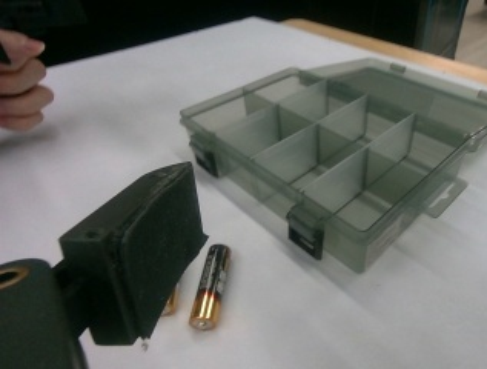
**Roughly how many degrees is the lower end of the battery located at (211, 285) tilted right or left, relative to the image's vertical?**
left by 14 degrees

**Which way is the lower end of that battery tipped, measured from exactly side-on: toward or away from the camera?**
toward the camera

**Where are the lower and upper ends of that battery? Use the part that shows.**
(200, 329) and (221, 244)

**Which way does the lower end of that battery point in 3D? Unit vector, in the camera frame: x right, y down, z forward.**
[-0.15, 0.67, -0.73]

